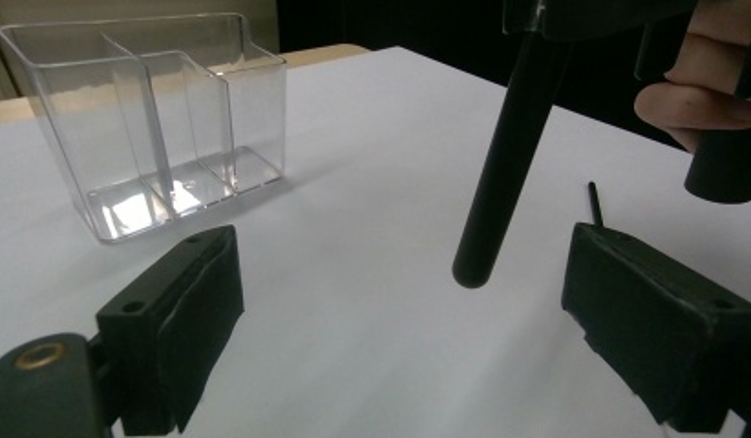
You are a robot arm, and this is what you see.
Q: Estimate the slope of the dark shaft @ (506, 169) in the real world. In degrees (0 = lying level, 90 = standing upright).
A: 78 deg
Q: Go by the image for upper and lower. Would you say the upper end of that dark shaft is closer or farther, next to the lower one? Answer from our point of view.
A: Closer
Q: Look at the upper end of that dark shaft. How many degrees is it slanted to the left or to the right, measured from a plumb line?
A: To the left by 4 deg
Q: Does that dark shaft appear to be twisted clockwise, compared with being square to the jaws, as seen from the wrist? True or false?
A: True
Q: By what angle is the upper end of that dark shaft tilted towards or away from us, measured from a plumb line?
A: Away from us by 11 deg
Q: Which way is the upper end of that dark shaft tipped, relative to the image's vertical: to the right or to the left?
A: To the right
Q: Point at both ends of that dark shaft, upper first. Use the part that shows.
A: (549, 35) and (467, 287)
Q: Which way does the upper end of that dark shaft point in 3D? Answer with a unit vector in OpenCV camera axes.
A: [0.16, -0.88, -0.45]
